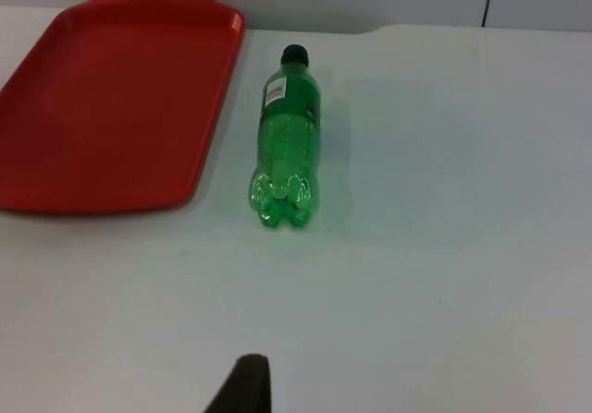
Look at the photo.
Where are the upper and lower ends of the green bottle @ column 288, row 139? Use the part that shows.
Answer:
column 296, row 45 and column 281, row 227
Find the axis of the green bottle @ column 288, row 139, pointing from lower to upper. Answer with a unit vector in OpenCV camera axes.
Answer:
[0.05, -0.81, 0.59]
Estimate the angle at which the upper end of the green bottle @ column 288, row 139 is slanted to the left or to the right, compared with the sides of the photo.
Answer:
Right by 5°
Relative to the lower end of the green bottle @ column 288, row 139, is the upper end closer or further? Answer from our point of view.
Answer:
Further
